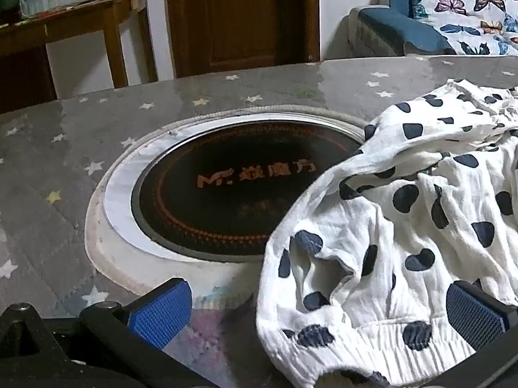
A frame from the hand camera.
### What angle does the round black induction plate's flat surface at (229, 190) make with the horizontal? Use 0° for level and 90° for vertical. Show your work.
Normal (right, down, forward): (-0.10, -0.82, -0.56)
Up: (-0.11, -0.83, -0.55)
Result: 1°.

